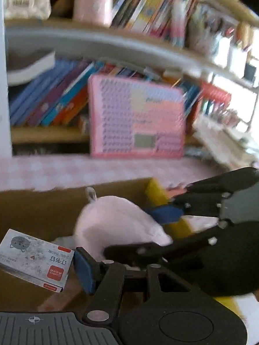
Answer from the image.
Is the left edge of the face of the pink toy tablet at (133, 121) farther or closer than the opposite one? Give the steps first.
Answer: Normal (right, down, forward): [0.51, 0.17, -0.85]
Result: closer
